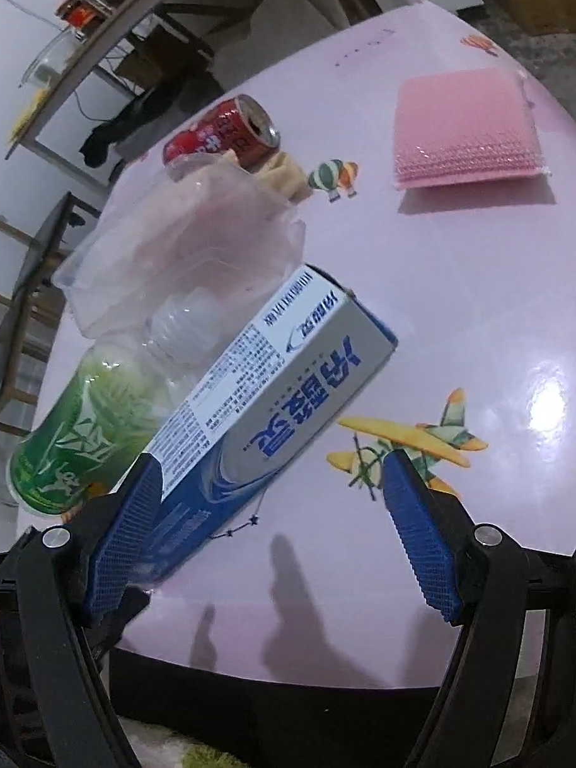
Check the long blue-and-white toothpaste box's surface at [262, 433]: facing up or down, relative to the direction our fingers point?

down

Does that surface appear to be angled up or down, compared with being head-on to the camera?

down

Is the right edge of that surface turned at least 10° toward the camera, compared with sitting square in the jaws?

nope

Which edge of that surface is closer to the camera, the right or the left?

left

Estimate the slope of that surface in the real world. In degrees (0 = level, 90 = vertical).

82°

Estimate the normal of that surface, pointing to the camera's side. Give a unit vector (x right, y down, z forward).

[0.41, 0.56, -0.72]

